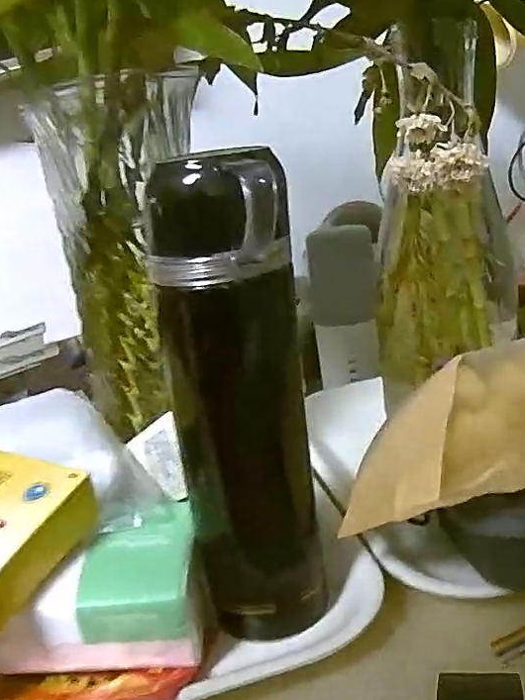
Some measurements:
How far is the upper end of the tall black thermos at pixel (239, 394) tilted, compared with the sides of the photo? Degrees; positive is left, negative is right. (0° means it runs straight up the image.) 8
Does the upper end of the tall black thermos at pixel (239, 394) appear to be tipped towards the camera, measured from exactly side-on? Yes
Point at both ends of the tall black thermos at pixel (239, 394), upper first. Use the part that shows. (214, 149) and (281, 639)
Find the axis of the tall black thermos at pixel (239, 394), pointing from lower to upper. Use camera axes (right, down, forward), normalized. (-0.12, -0.93, -0.34)
